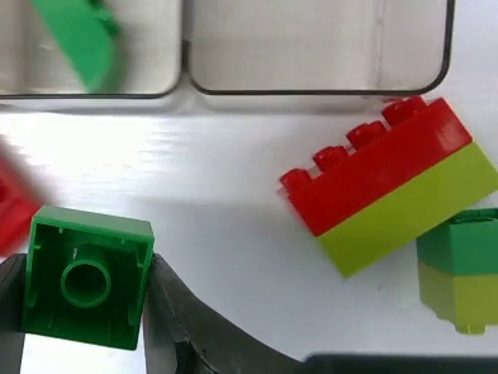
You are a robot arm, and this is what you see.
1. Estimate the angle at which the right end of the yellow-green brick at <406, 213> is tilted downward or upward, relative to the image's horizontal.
32 degrees up
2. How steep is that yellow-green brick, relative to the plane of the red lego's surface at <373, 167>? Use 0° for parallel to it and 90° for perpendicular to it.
0 degrees
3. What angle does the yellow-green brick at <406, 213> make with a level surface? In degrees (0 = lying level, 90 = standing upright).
0 degrees
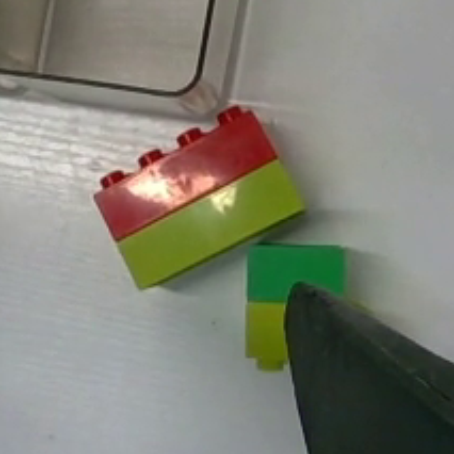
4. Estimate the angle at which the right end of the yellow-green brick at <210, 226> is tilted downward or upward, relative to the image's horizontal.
28 degrees up
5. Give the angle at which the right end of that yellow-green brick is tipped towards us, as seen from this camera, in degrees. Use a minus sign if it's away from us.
8
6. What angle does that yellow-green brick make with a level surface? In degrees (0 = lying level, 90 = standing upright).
0 degrees
